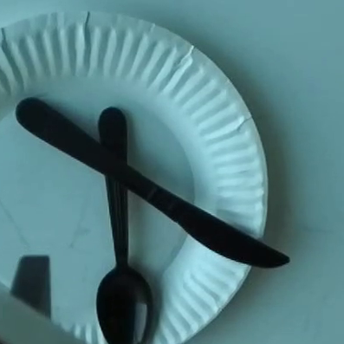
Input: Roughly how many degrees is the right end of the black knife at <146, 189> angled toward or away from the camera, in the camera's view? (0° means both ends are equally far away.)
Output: 14 degrees away
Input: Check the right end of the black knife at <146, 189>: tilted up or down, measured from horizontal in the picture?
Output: Down
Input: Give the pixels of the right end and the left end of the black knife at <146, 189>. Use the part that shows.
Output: <279, 275> and <17, 104>
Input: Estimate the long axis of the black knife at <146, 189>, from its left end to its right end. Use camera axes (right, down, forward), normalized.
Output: (0.80, 0.54, 0.24)
